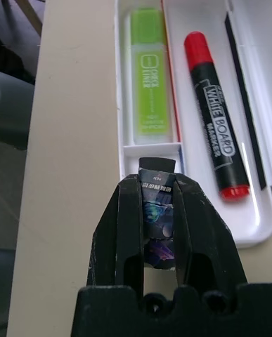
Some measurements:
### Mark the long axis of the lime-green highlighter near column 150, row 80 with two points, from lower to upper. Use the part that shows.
column 152, row 143 and column 147, row 8

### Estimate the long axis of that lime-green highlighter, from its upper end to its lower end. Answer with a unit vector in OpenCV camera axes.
(0.01, 0.94, -0.33)

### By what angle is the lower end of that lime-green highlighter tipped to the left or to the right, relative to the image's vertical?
To the right by 2°

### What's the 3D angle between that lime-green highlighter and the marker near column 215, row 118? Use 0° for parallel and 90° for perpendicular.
6°

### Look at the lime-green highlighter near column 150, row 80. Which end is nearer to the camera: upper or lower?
The lower end

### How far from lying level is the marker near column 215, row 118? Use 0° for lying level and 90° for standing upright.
0°

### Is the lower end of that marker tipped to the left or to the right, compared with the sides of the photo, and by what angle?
To the right by 14°

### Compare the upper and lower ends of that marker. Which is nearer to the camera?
The lower end

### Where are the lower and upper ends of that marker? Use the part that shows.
column 236, row 200 and column 193, row 32

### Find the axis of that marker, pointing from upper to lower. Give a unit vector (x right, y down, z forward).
(0.12, 0.93, -0.35)

